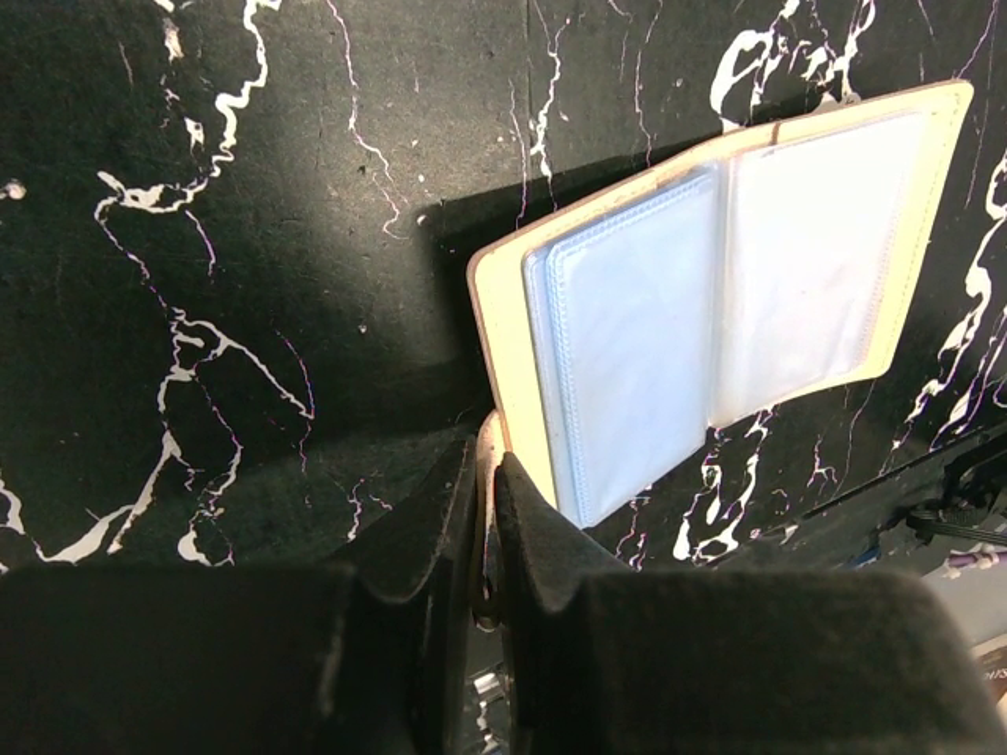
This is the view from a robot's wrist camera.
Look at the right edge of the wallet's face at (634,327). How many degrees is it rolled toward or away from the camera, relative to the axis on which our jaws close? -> 34 degrees away
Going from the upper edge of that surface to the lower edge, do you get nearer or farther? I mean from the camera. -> Farther
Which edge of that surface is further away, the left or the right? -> Right
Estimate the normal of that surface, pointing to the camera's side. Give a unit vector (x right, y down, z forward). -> x=0.56, y=0.41, z=-0.72
